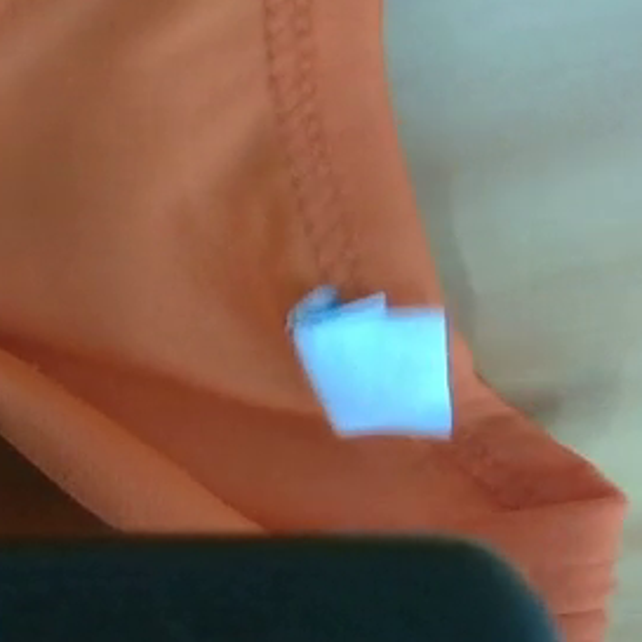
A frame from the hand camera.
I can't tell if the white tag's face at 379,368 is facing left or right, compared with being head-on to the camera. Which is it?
Right.
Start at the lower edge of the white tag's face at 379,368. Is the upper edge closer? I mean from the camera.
Yes.
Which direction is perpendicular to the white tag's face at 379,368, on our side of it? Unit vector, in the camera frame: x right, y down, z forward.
x=0.23, y=0.64, z=-0.73
